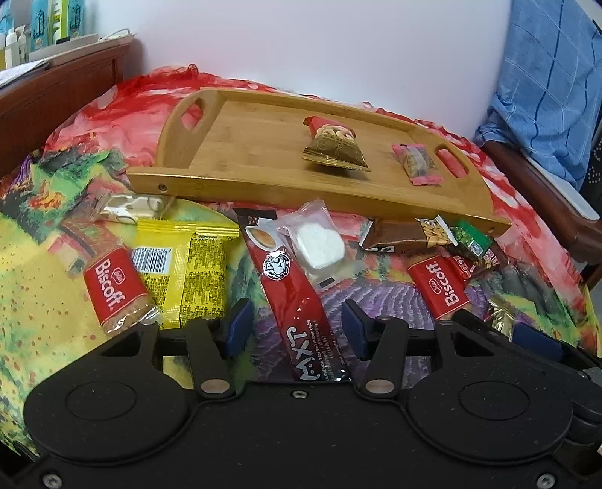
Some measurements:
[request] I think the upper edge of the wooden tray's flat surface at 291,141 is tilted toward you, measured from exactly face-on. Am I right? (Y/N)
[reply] N
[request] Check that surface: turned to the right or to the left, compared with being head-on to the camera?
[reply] To the right.
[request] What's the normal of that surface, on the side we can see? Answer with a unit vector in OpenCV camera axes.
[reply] [0.19, -0.69, -0.69]
